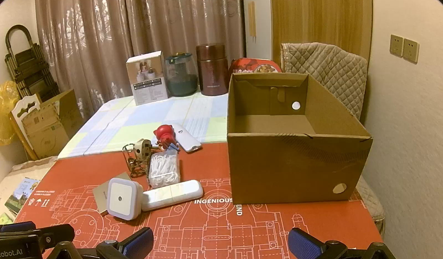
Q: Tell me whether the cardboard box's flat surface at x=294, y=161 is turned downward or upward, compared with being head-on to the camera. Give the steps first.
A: Normal (right, down, forward): x=-0.07, y=0.49, z=-0.87
Result: down
